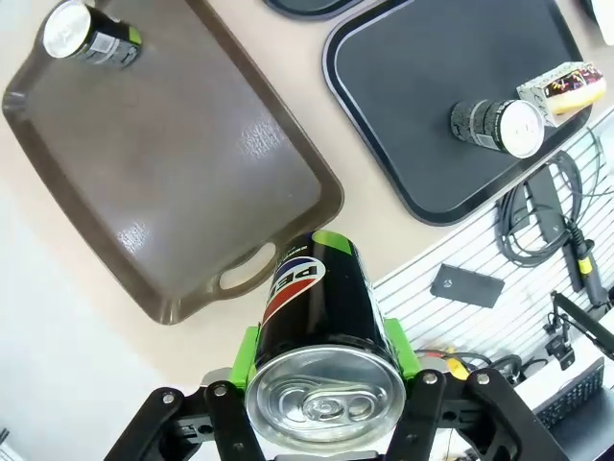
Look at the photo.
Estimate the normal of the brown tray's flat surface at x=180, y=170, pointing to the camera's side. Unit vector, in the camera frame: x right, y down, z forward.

x=0.04, y=0.34, z=-0.94

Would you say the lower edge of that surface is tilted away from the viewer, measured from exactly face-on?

Yes.

